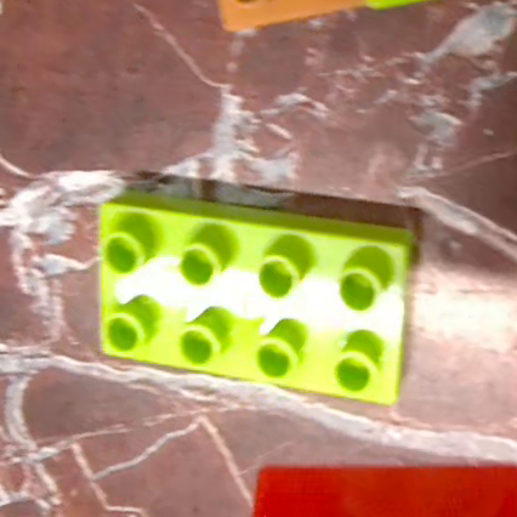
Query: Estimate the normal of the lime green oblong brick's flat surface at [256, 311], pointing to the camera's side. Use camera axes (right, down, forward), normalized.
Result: x=-0.33, y=0.29, z=-0.90
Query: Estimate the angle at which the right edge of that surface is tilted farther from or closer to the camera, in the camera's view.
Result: 20 degrees closer
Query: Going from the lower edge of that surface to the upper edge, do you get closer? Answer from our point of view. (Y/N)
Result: Y
